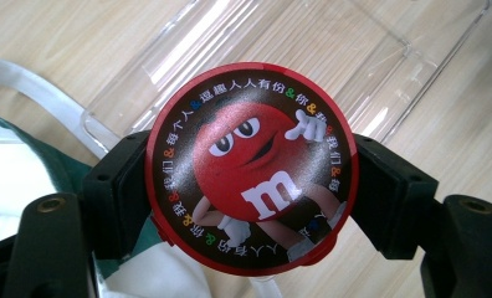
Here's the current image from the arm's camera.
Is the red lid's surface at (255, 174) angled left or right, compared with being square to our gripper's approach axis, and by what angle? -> 0°
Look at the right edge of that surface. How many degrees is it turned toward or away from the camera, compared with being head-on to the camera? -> Away by 6°
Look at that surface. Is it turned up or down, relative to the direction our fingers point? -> Up
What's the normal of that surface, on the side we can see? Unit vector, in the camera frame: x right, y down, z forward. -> x=0.07, y=-0.03, z=-1.00
